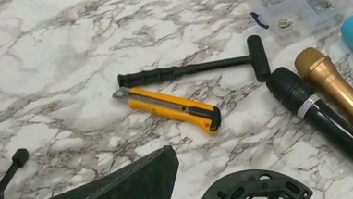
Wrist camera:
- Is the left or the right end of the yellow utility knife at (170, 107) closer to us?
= right
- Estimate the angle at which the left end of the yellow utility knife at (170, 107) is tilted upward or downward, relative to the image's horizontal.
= up by 14°
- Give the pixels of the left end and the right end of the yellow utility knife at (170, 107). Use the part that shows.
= (113, 92) and (221, 120)
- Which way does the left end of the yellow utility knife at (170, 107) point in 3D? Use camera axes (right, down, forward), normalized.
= (-0.91, -0.24, 0.34)
